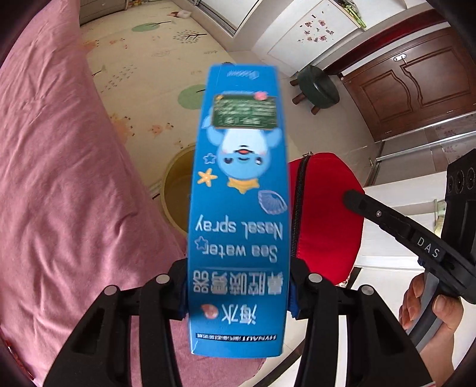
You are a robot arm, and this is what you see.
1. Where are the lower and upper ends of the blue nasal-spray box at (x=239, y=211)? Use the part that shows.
(x=242, y=358) and (x=236, y=63)
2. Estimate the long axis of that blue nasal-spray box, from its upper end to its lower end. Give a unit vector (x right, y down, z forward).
[0.02, 0.98, -0.19]
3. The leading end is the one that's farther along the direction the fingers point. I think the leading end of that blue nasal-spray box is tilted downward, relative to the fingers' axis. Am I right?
No.
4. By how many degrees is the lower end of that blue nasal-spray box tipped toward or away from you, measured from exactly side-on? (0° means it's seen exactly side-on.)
11° toward.
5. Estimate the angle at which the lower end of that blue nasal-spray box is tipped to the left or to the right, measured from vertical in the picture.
1° right.
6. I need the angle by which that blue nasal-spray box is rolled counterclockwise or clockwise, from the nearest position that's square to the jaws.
1° CCW.
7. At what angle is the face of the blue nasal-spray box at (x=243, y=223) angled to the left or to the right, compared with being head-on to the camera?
1° right.
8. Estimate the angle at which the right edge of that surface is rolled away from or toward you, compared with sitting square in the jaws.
1° toward.
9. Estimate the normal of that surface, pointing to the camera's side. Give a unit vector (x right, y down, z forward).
[-0.01, -0.19, -0.98]
